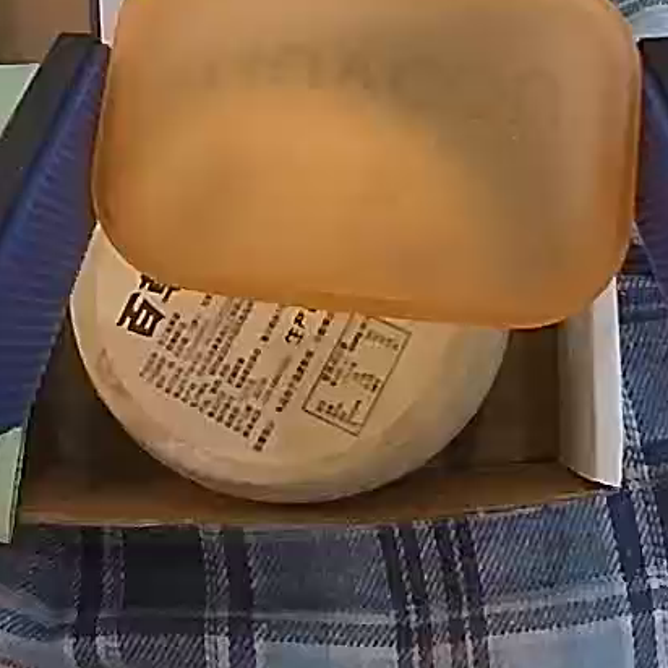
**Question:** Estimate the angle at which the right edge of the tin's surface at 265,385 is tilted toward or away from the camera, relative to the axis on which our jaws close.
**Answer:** toward by 8°

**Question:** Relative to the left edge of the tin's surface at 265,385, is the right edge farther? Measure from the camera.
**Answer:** no

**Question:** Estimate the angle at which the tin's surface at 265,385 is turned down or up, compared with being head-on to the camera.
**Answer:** 0°

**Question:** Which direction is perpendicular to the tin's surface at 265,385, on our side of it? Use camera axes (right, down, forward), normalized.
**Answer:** (-0.15, -0.04, -0.99)

